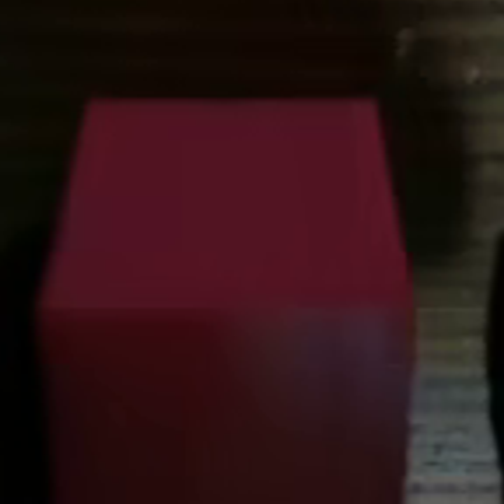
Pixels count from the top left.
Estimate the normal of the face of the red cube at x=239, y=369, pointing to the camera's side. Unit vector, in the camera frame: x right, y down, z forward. x=0.00, y=0.52, z=-0.86
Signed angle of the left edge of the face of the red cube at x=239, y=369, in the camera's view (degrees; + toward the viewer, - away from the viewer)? -1
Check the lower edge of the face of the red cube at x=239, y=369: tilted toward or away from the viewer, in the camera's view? away
